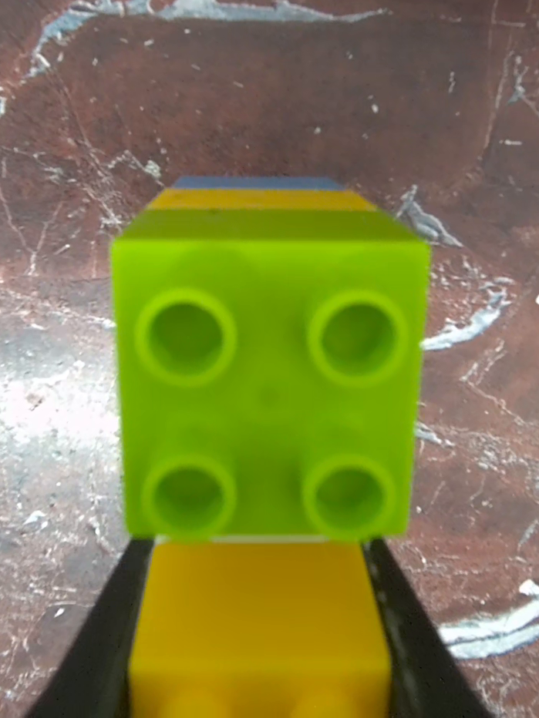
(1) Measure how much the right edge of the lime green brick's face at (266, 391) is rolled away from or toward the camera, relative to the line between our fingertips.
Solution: Away by 1°.
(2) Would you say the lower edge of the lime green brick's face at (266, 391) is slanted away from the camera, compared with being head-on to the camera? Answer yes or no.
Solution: Yes.
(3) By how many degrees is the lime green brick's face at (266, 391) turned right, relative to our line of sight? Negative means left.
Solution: 2
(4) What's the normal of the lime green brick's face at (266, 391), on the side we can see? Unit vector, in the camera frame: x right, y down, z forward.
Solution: x=0.04, y=0.40, z=-0.91
